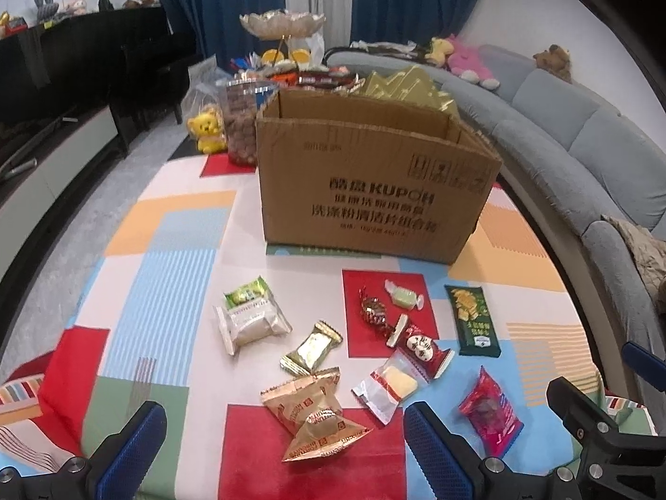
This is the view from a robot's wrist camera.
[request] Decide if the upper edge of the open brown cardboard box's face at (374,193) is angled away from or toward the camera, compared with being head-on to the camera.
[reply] Toward
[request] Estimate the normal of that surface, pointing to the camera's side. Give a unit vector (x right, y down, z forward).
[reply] x=-0.03, y=0.70, z=-0.72
